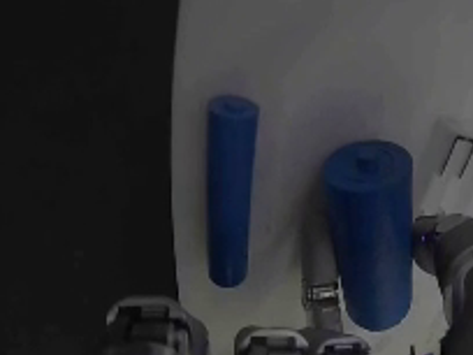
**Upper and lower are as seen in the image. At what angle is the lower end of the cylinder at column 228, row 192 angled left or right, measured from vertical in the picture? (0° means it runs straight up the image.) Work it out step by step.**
Ends: lower column 227, row 286; upper column 235, row 97
Result: 2° left.

